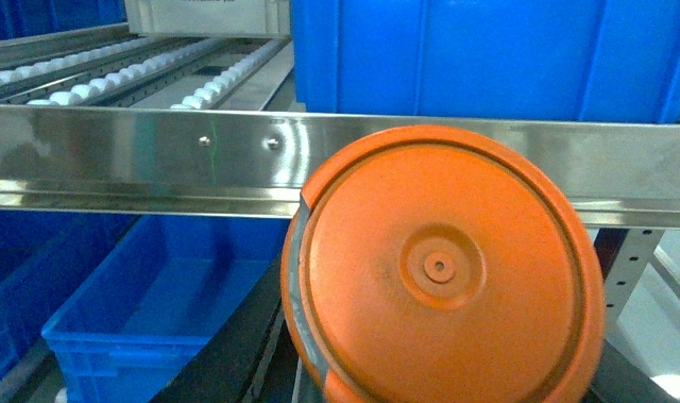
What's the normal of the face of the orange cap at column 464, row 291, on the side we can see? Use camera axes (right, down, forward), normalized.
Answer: x=-0.06, y=-0.02, z=-1.00
